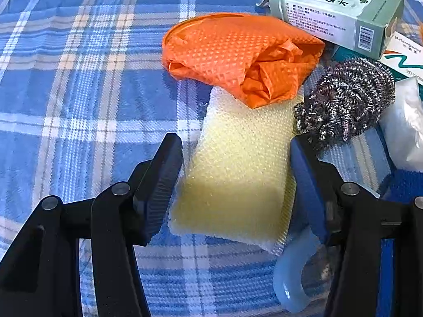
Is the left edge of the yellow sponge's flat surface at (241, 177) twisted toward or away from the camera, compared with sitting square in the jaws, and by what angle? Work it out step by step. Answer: Normal (right, down, forward): (0.09, -0.17, -0.98)
Line between the fingertips: (1.00, 0.02, -0.09)
Result: toward by 10°
